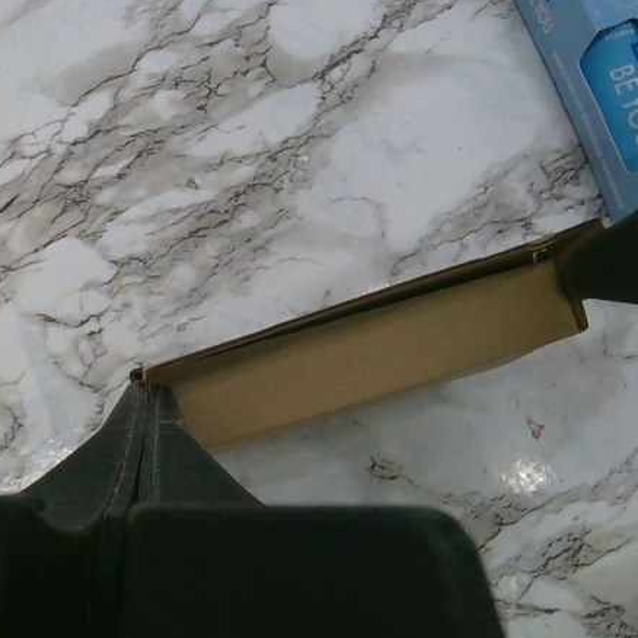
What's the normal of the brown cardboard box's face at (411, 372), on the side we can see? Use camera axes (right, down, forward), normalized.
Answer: [0.26, -0.10, -0.96]
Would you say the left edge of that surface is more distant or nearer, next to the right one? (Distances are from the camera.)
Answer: Nearer.
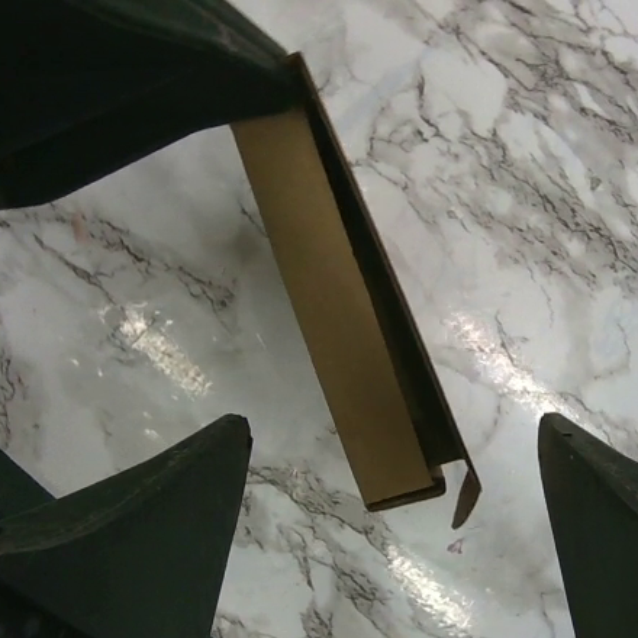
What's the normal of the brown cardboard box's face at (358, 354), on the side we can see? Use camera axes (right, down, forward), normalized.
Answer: [-0.32, 0.13, -0.94]
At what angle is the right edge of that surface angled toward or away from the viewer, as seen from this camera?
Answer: 15 deg toward the viewer.
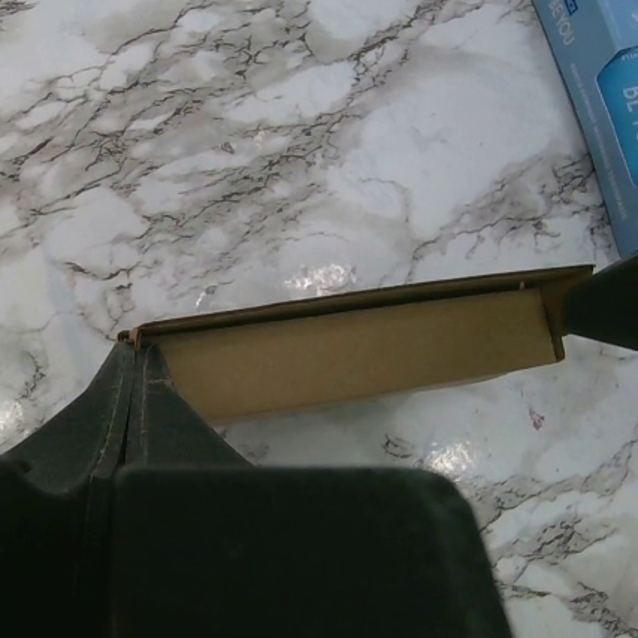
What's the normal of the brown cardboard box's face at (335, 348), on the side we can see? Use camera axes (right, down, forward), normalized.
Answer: [0.40, -0.04, -0.92]
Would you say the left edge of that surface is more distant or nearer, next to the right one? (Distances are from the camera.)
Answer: Nearer.
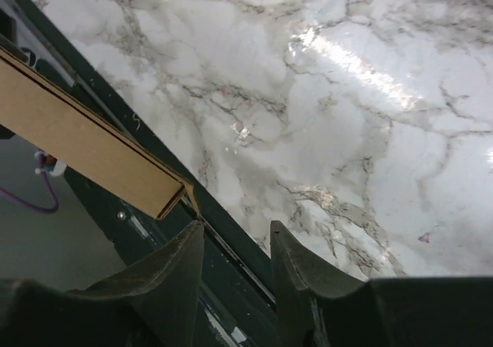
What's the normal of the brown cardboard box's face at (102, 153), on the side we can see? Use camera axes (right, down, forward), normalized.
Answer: [0.24, 0.26, -0.94]
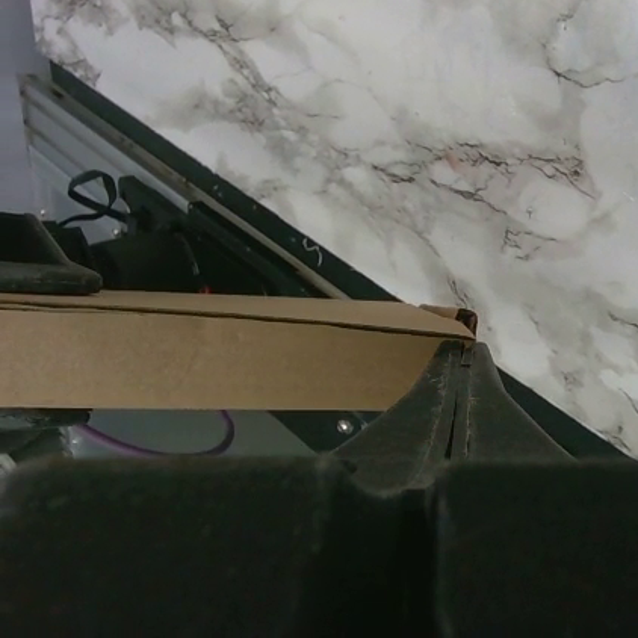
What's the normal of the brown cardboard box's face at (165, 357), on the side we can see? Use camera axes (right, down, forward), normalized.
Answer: [-0.08, 0.22, -0.97]
